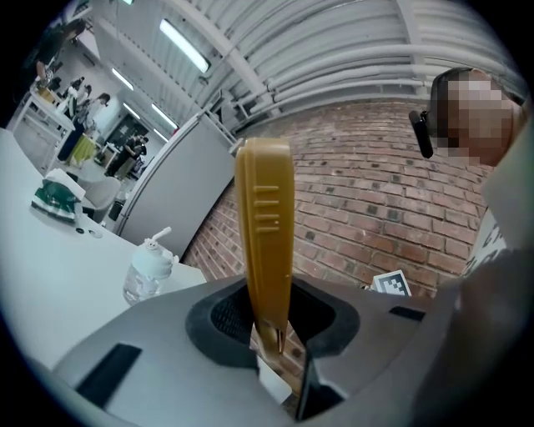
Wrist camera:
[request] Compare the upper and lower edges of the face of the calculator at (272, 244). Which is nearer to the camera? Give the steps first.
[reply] Normal (right, down, forward): [0.07, 0.19, -0.98]
Result: upper
